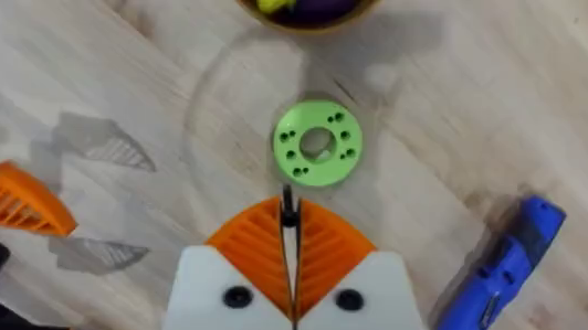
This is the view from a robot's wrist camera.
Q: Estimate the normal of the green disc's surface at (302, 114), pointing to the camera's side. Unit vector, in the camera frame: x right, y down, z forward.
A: (0.04, 0.26, -0.96)
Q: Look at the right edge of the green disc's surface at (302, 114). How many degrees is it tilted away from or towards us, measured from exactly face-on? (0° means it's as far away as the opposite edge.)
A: away by 3 degrees
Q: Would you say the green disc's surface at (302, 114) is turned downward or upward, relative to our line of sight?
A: down
